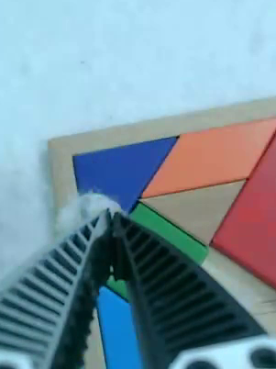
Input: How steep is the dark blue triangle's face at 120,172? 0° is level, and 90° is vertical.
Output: 3°
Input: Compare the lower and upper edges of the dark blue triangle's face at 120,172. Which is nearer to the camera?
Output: lower
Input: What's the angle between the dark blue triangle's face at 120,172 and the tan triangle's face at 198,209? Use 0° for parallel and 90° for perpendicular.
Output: 7°
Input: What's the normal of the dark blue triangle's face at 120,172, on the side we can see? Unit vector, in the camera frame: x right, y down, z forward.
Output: x=0.03, y=-0.17, z=-0.99
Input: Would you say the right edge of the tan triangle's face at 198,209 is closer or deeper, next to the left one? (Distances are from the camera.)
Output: deeper
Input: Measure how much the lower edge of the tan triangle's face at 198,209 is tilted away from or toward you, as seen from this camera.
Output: toward by 1°
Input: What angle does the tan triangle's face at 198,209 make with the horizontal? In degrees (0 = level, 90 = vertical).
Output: 4°
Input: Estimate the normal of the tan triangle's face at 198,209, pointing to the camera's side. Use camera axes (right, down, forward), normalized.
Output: x=0.09, y=-0.07, z=-0.99
